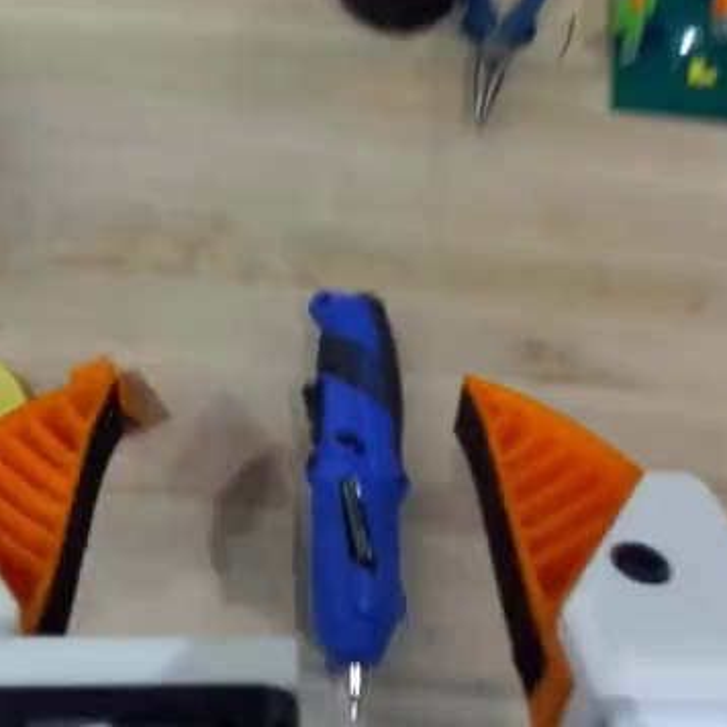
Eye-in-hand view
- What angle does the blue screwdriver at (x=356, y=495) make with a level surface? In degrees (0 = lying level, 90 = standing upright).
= 1°
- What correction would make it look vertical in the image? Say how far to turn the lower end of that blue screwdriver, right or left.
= turn it 2° right
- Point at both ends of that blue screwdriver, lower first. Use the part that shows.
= (x=350, y=719) and (x=363, y=292)
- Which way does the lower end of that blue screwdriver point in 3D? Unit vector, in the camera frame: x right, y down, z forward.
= [-0.03, 0.96, -0.27]
